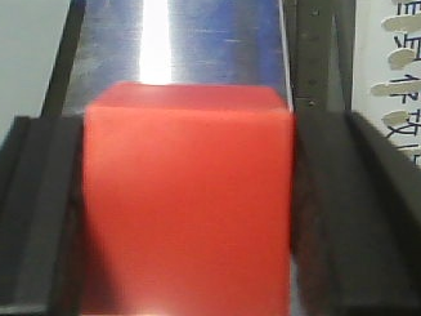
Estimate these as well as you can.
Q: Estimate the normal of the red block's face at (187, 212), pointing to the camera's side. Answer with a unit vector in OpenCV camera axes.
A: (0.08, 0.40, -0.91)
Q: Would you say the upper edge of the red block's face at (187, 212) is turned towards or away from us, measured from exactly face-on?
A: towards us
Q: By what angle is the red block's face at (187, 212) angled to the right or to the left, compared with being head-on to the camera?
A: to the right by 3 degrees
